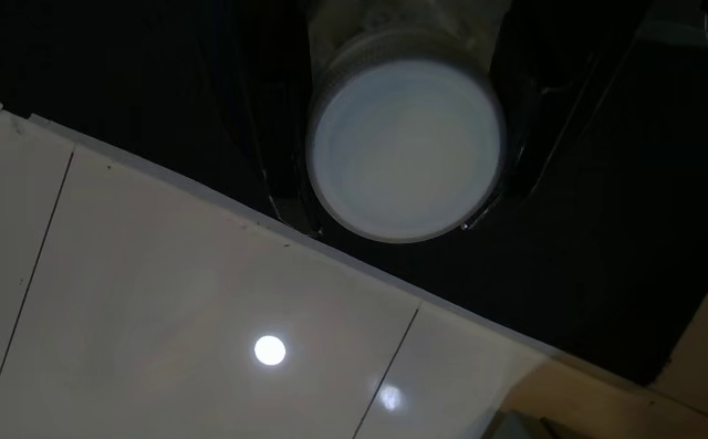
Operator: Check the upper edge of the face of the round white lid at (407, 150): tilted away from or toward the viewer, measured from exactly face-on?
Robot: Toward.
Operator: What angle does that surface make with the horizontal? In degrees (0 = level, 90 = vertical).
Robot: 22°.
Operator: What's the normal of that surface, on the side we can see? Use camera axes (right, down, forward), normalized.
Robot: x=0.00, y=0.47, z=-0.88
